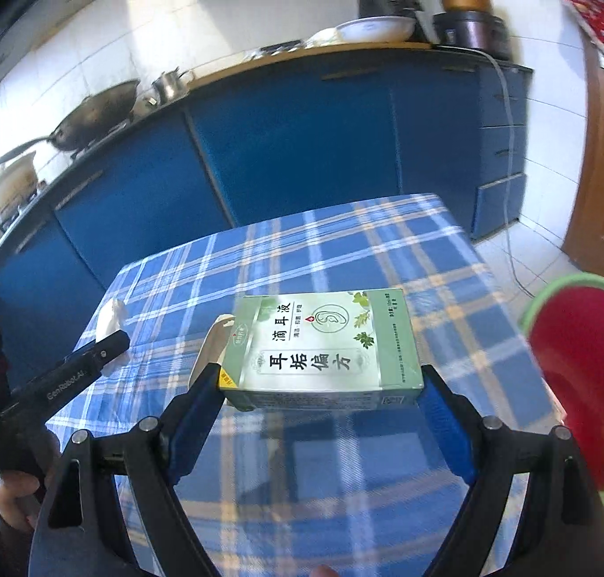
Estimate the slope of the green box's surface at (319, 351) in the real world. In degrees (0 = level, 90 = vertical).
10 degrees
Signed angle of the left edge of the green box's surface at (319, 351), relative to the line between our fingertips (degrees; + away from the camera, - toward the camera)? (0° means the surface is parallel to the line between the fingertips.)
4
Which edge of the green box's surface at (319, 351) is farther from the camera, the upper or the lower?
The upper edge
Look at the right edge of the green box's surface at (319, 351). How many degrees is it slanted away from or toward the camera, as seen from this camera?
5 degrees toward the camera
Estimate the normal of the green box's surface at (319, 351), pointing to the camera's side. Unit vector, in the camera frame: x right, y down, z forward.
x=-0.11, y=-0.70, z=-0.70
